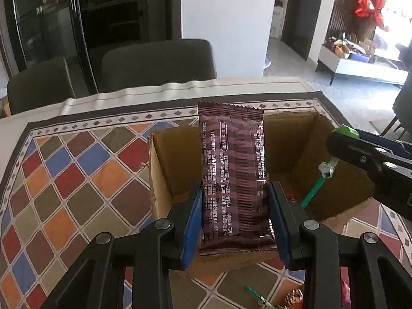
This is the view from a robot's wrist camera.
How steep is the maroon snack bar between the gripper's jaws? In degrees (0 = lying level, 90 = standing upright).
21°.
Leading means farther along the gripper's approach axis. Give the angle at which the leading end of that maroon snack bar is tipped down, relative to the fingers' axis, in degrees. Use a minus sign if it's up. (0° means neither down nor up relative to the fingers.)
-50
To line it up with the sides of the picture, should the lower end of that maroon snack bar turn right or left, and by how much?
Turn it 3° left.
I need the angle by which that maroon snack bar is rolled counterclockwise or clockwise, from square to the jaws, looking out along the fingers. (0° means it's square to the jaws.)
4° counterclockwise.
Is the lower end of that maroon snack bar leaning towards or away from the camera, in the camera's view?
Towards.
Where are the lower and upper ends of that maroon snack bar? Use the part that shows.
(237,254) and (228,100)
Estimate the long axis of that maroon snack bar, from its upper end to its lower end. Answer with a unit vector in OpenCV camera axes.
[0.00, 0.94, -0.33]
